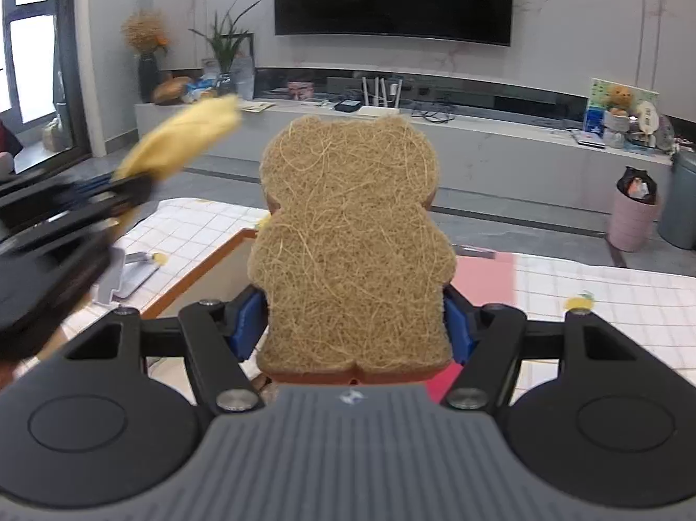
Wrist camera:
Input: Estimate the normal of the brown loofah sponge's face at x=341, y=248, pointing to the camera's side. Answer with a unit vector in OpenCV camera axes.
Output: x=-0.01, y=-0.28, z=-0.96
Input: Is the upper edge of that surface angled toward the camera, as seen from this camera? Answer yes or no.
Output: No.
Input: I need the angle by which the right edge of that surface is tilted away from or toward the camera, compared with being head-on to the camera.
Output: 2 degrees toward.
